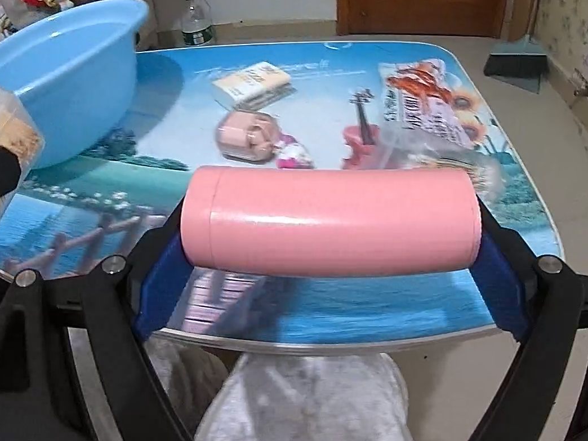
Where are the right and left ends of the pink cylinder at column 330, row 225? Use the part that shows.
column 480, row 219 and column 180, row 215

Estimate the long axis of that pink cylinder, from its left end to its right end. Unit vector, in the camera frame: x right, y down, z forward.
[1.00, 0.03, -0.08]

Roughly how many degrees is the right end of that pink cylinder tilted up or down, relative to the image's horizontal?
1 deg down

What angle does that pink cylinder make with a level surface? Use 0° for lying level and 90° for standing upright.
2 deg

